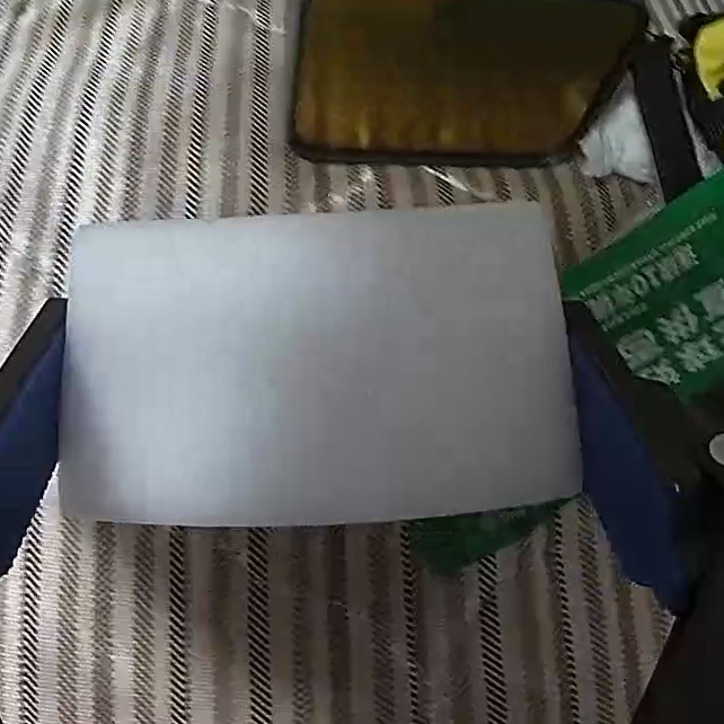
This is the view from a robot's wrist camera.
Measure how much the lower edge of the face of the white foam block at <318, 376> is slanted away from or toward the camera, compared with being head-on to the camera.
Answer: 6° toward
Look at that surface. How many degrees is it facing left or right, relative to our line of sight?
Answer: 1° right
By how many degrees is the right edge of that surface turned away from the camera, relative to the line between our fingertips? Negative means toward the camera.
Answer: 0
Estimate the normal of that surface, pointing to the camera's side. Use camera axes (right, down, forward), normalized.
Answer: x=0.08, y=-0.13, z=-0.99
